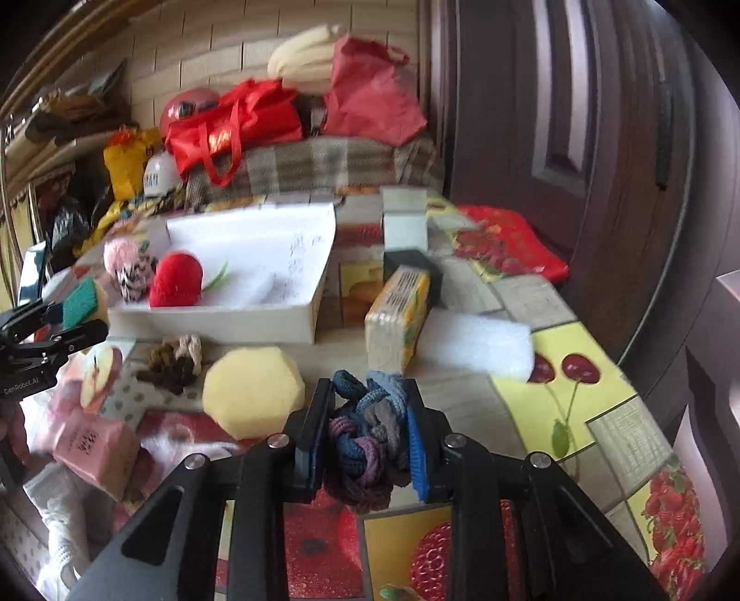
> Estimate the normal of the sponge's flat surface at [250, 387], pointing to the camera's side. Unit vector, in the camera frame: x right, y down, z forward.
(0.05, -0.80, -0.60)
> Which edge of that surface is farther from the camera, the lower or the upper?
upper
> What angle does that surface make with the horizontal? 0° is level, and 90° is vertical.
4 degrees
